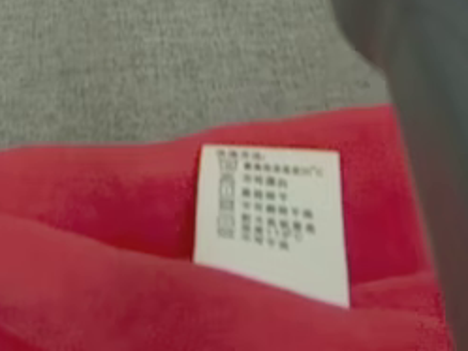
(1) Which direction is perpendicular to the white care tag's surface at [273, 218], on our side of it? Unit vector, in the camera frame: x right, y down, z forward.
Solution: [0.07, -0.29, -0.96]
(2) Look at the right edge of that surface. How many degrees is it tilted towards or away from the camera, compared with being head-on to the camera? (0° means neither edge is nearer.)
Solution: away from the camera by 6 degrees
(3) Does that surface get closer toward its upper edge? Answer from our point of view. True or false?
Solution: false
